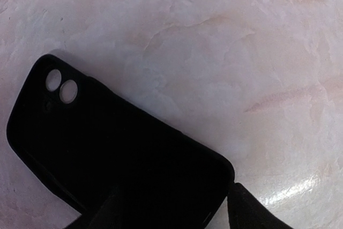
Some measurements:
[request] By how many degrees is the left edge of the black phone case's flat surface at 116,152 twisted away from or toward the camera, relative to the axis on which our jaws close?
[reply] 1 deg away
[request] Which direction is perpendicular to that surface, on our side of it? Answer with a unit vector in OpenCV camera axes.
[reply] (-0.03, -0.04, -1.00)
